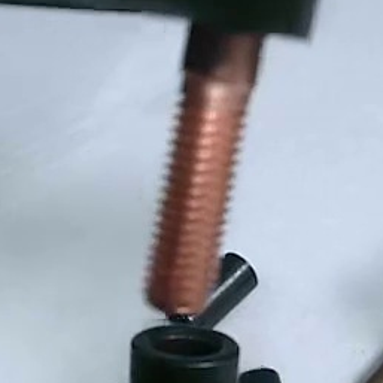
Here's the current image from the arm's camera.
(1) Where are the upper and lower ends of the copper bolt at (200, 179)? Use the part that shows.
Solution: (227, 27) and (175, 316)
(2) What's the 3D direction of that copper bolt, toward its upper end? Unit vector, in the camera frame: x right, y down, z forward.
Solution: [0.18, -0.98, 0.01]
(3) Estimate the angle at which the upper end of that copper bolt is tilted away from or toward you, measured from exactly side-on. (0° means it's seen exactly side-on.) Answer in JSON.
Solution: {"direction": "away", "degrees": 2}
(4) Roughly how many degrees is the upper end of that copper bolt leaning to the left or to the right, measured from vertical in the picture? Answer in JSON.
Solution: {"direction": "right", "degrees": 10}
